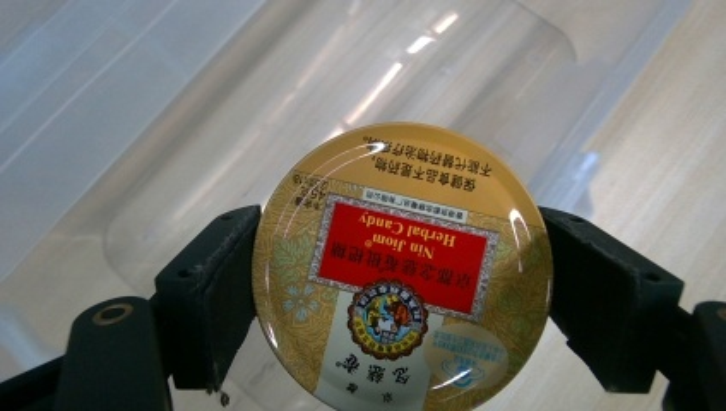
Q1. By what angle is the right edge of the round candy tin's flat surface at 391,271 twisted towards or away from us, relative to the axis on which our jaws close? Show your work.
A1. Normal (right, down, forward): [-0.03, -0.08, -1.00]
Line between the fingertips: [1.00, 0.00, 0.00]
Result: Towards us by 2 degrees

